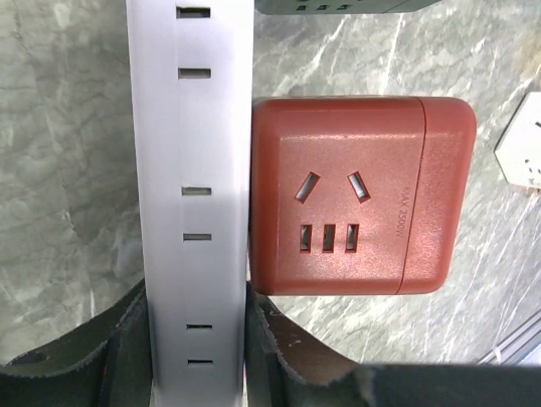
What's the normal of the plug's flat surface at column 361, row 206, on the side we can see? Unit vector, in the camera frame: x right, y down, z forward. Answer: x=0.13, y=0.25, z=-0.96
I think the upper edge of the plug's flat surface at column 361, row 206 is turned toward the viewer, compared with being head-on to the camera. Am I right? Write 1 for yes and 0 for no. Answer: 1
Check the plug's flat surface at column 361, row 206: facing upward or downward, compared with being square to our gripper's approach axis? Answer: Upward
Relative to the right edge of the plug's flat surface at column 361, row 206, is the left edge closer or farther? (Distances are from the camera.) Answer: Closer
